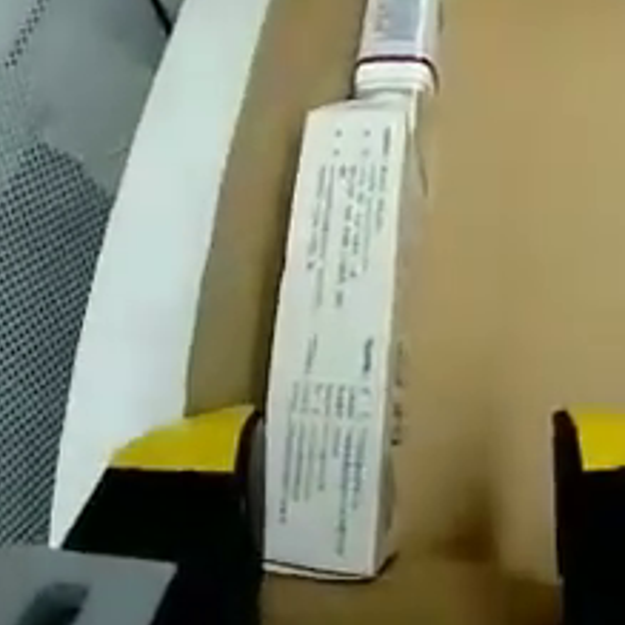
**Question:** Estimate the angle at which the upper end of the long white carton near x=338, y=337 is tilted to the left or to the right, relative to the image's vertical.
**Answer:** to the right by 7 degrees

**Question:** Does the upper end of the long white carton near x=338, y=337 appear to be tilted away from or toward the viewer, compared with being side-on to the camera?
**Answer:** away from the viewer

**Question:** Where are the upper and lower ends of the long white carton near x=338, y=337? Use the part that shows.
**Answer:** x=368, y=94 and x=313, y=576

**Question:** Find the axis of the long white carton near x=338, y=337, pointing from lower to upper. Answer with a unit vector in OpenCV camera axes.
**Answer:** (0.13, -0.96, 0.23)

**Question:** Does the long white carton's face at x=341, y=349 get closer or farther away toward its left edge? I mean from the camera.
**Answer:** farther away

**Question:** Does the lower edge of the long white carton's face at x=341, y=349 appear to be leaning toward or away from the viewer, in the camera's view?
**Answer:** toward the viewer

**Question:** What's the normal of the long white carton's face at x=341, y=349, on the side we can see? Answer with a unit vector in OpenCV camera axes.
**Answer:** (-0.25, -0.25, -0.94)

